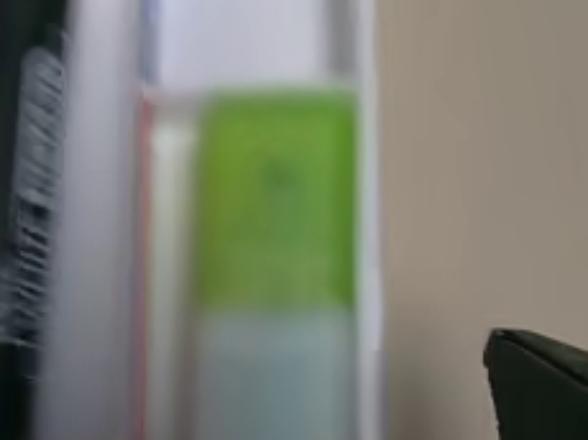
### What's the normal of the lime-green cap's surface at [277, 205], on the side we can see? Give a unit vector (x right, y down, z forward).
x=-0.10, y=-0.28, z=-0.95

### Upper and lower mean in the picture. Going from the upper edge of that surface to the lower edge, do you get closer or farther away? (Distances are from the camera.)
Closer.

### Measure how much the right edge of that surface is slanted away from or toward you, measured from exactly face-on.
Toward me by 7°.

